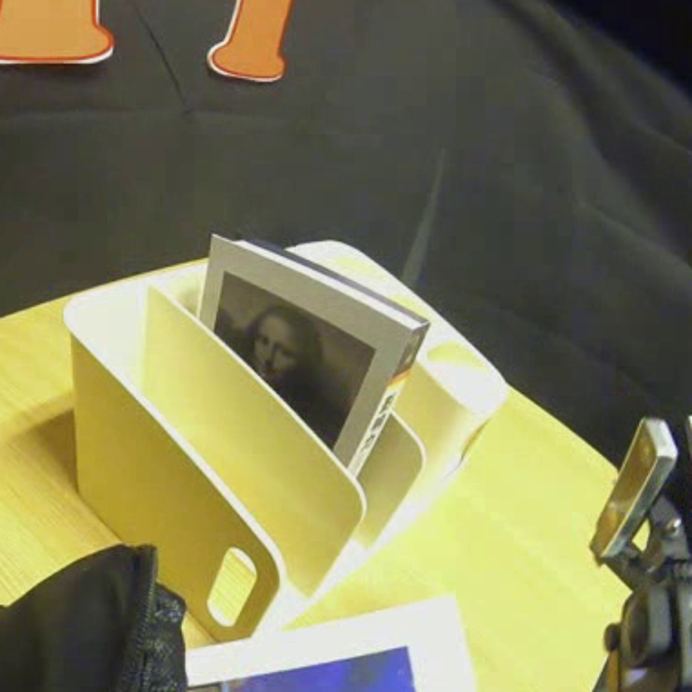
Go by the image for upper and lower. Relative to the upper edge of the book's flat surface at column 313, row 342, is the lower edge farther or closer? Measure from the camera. Farther
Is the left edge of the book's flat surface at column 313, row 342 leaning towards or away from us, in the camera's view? Away from us
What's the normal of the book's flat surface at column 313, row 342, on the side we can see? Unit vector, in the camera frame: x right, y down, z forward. (-0.53, 0.19, -0.83)
